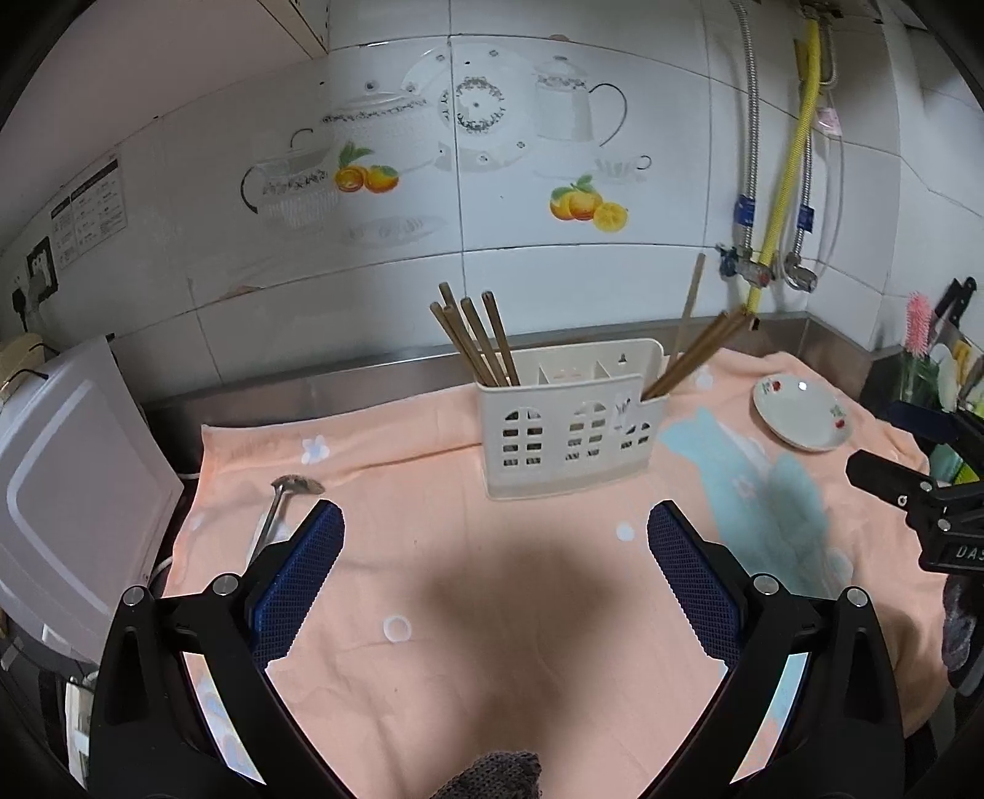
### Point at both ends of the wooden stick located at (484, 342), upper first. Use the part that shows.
(463, 297) and (504, 386)

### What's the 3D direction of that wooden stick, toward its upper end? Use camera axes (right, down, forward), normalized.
[-0.28, -0.53, -0.80]

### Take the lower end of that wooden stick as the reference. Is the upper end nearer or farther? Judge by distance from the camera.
nearer

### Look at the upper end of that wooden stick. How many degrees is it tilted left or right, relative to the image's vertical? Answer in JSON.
{"direction": "left", "degrees": 25}

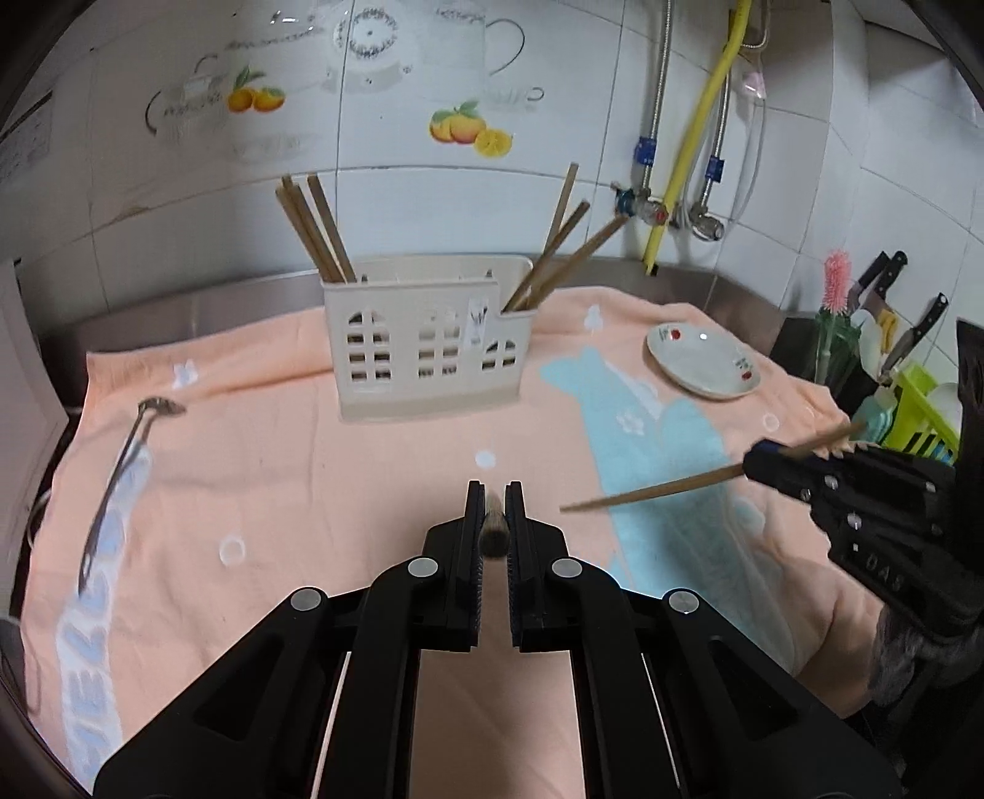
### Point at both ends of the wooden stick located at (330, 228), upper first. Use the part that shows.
(311, 173) and (352, 282)

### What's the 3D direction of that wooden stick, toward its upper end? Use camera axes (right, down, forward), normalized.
[-0.03, -0.48, -0.88]

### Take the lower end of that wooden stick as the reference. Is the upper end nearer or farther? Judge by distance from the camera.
nearer

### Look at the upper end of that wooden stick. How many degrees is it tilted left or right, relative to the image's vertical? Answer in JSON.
{"direction": "left", "degrees": 21}

